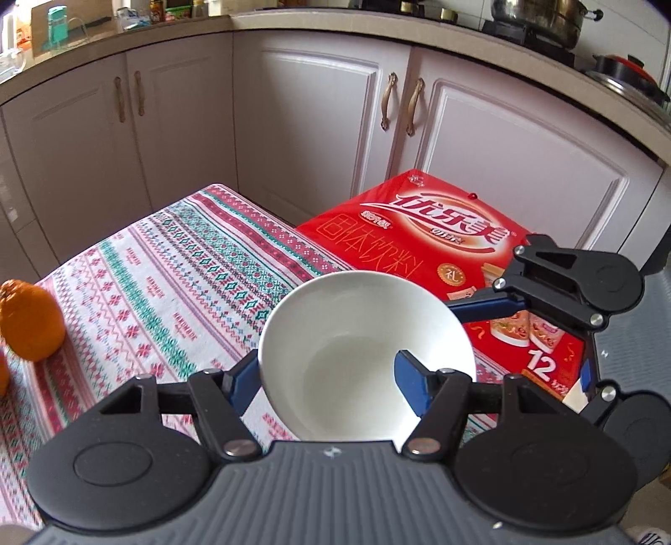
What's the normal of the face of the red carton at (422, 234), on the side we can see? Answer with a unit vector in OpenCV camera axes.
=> x=0.12, y=-0.69, z=-0.72
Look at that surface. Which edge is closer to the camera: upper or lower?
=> lower
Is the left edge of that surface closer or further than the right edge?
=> closer
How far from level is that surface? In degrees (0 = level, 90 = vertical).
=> 1 deg
